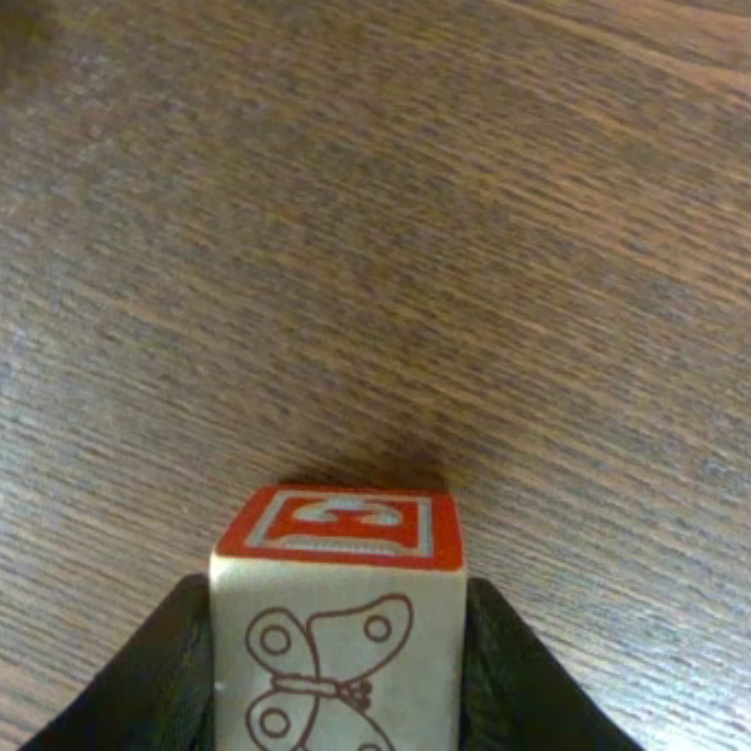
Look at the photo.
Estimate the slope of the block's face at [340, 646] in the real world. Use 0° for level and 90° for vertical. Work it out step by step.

Normal (right, down, forward): x=0.00, y=0.08, z=-1.00
Up: x=-0.08, y=0.12, z=-0.99
Result: 5°

